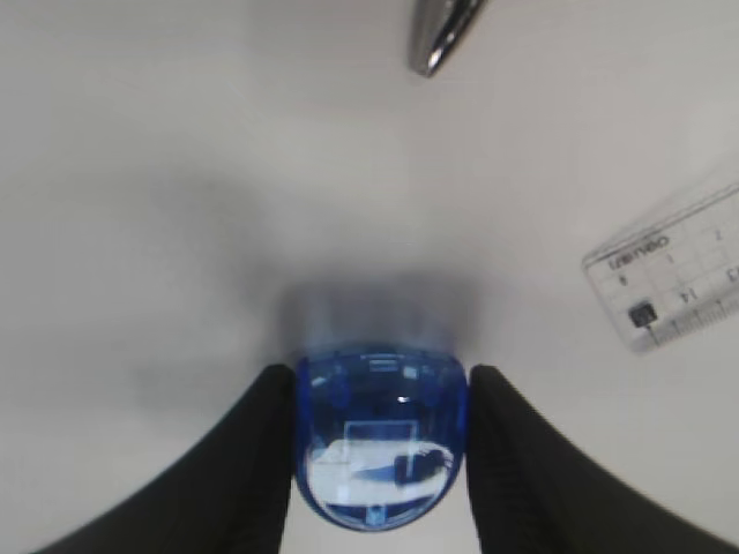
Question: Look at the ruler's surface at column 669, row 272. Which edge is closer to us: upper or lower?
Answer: upper

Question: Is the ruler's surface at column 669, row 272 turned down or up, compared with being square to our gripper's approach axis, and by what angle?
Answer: 5° down

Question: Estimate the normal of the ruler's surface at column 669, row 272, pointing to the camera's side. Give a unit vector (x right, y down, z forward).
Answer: [0.03, 0.47, -0.88]

